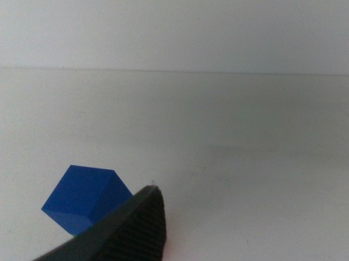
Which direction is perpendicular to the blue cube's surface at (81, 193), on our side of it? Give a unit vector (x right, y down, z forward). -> (-0.28, -0.60, -0.75)
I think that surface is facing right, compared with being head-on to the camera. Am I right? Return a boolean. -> False
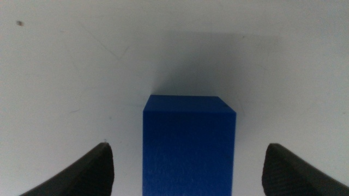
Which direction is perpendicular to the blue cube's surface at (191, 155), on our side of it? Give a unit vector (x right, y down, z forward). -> (0.05, 0.13, -0.99)
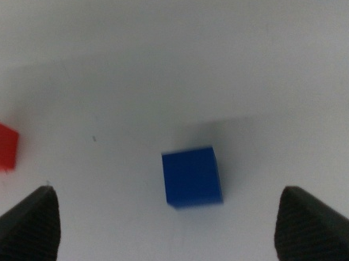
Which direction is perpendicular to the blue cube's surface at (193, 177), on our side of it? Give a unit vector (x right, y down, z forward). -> (-0.16, -0.28, -0.95)
